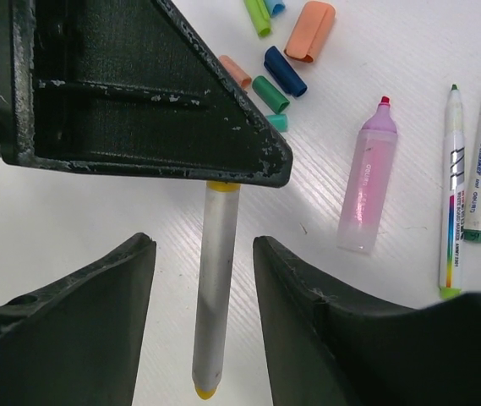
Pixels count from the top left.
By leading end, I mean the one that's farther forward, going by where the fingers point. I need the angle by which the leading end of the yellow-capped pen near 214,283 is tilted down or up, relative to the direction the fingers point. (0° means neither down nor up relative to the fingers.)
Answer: 57 degrees up
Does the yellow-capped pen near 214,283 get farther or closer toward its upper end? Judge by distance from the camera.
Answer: closer
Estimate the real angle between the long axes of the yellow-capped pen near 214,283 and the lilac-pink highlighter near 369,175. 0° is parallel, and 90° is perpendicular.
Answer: 21 degrees
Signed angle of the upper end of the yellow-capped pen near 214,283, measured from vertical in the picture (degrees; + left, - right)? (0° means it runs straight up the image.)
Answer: -5
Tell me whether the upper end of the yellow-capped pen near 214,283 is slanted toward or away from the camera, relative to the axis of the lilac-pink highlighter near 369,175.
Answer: toward the camera
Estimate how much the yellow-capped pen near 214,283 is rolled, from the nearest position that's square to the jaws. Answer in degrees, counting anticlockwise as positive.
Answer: -4
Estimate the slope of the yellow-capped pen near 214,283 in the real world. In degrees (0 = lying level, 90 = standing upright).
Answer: 19 degrees
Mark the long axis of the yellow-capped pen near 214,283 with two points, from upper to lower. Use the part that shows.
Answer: 222,182 and 205,399
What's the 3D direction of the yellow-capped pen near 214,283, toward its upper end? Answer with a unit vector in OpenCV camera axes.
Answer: x=0.09, y=-0.96, z=-0.28
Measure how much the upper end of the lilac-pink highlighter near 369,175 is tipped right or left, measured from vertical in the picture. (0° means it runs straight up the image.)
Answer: 12 degrees right
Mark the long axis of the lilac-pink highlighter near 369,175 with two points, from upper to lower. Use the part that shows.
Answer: 385,96 and 352,249
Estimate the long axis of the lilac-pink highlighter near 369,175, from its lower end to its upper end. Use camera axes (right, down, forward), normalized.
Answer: x=0.23, y=-0.97, z=0.05
